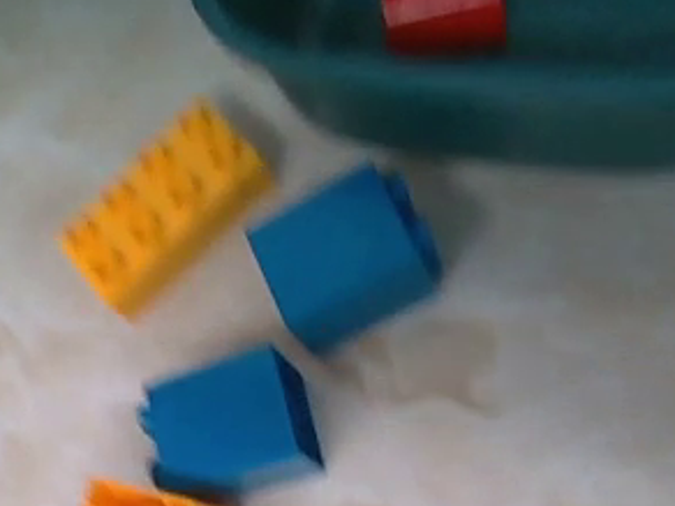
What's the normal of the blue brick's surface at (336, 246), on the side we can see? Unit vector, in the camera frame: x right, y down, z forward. (-0.22, -0.35, -0.91)
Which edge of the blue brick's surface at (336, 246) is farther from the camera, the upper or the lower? The upper edge
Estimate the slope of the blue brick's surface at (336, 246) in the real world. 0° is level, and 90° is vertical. 1°
